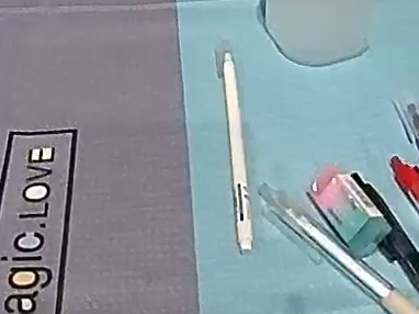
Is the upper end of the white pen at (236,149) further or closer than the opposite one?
Further
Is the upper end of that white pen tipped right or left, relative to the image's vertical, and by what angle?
6 deg left
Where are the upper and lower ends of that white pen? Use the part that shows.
(226,45) and (246,252)
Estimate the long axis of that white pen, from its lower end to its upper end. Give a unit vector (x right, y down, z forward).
[-0.05, -0.77, 0.63]
